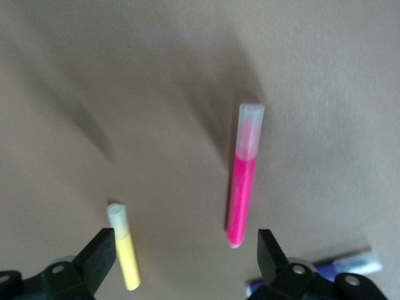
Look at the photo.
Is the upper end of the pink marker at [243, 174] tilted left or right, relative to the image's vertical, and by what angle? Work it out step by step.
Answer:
Ends: upper [250, 103]; lower [234, 248]
Result: 6° right
